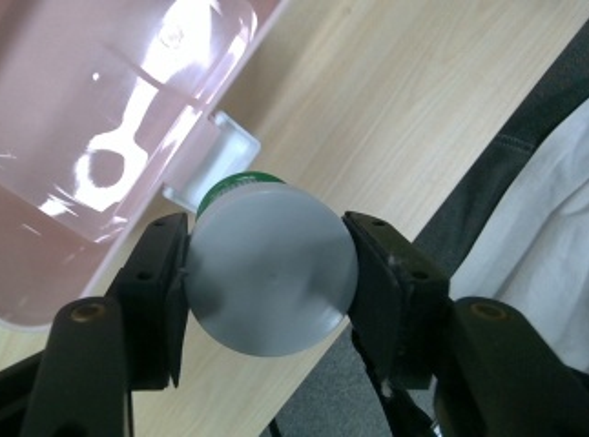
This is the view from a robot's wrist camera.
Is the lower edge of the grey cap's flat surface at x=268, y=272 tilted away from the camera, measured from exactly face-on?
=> Yes
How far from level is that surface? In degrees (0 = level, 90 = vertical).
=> 6 degrees
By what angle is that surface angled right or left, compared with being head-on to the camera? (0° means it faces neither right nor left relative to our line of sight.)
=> Right by 8 degrees
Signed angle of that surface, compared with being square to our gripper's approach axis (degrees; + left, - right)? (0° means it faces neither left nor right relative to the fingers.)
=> -2
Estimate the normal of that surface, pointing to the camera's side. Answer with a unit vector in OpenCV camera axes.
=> x=0.19, y=0.14, z=-0.97
